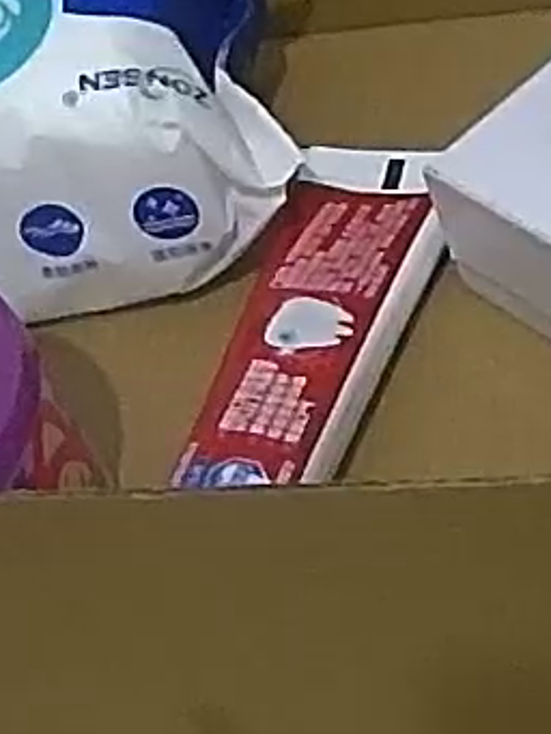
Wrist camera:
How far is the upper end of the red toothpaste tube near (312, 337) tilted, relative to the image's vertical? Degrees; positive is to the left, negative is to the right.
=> -27
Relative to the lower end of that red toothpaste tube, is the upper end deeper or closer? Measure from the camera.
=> Deeper.
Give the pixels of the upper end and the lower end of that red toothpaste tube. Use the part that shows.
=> (402, 159) and (224, 515)
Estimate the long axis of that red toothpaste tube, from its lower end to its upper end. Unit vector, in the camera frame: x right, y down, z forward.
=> (0.38, -0.73, 0.57)
